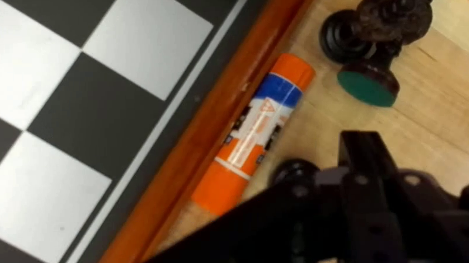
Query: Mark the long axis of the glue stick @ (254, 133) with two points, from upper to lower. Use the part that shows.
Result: (299, 58) and (207, 211)
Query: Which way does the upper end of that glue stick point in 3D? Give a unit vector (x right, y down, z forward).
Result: (0.52, -0.85, 0.04)
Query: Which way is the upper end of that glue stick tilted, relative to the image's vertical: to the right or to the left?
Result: to the right
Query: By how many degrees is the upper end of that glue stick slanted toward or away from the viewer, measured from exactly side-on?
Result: 4° away from the viewer
